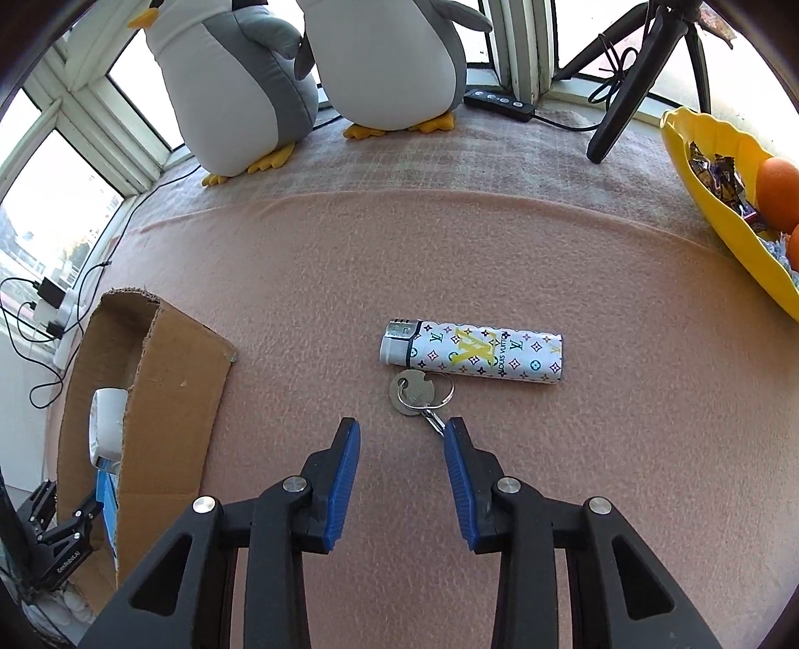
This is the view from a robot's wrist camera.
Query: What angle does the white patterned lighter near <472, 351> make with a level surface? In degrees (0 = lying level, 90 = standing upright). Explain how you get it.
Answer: Ends: left <381, 339>; right <563, 363>
Axis, right to left (right, down, forward): x=-0.94, y=-0.10, z=0.33
Up: x=-0.25, y=-0.43, z=-0.87
Result: 1 deg
